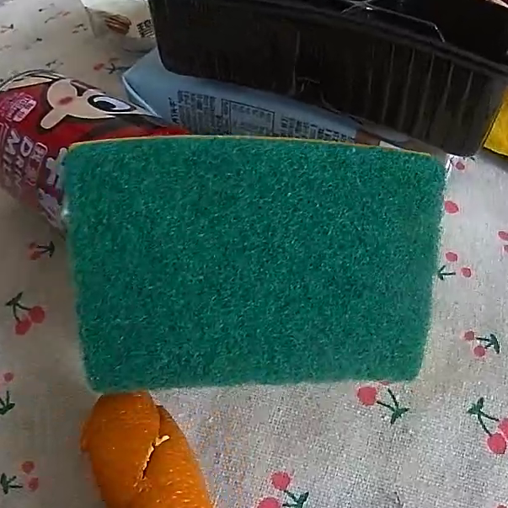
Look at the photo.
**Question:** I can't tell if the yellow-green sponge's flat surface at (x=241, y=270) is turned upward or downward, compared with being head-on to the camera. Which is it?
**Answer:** down

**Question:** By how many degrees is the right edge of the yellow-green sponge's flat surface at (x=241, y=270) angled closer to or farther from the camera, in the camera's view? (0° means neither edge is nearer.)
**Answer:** 7° farther

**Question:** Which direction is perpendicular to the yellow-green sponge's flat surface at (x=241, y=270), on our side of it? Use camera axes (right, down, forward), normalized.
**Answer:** x=0.13, y=0.22, z=-0.97

